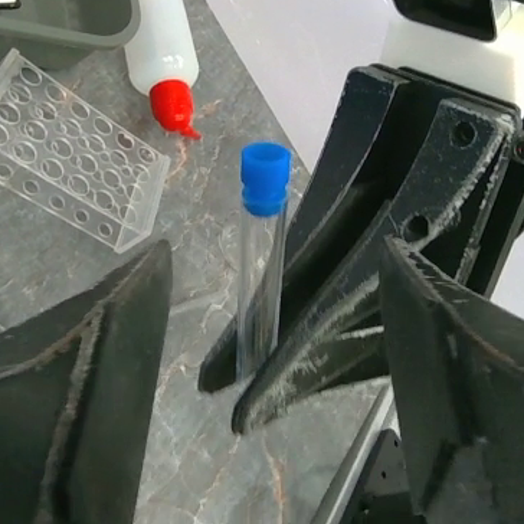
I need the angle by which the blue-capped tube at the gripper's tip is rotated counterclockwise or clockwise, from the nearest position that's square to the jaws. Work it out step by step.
Ends: upper (267, 142); lower (253, 380)
Axis, lower to upper (right, down, forward): x=0.04, y=-0.76, z=-0.64
Fingers: x=0.02, y=-0.85, z=0.53
Result: 4 degrees CW
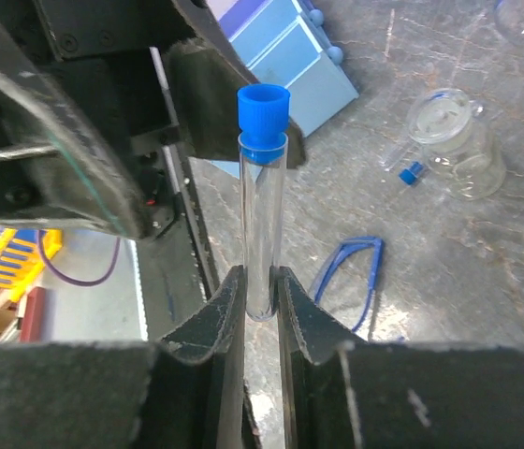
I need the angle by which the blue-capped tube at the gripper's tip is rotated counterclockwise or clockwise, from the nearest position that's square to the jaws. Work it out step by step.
Ends: upper (265, 84); lower (260, 320)
Axis, lower to upper (right, down, forward): x=0.01, y=-0.76, z=-0.64
Fingers: x=0.00, y=-0.76, z=0.65
Result: 2 degrees CW
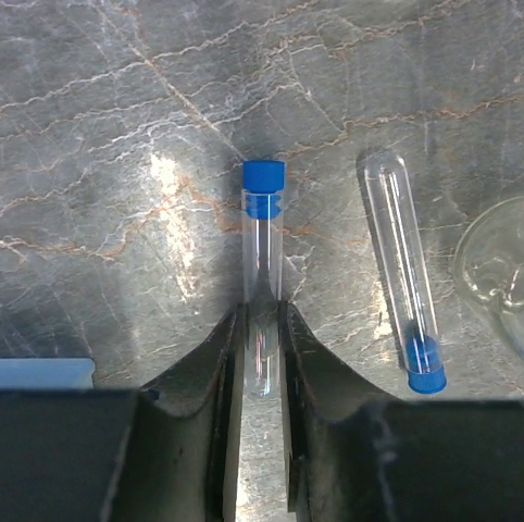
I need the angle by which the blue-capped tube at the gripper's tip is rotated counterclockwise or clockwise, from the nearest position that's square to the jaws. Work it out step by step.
Ends: upper (262, 160); lower (264, 396)
Axis, lower to upper (right, down, forward): x=-0.01, y=-0.93, z=-0.38
Fingers: x=0.01, y=-0.77, z=0.64
Result: 0 degrees
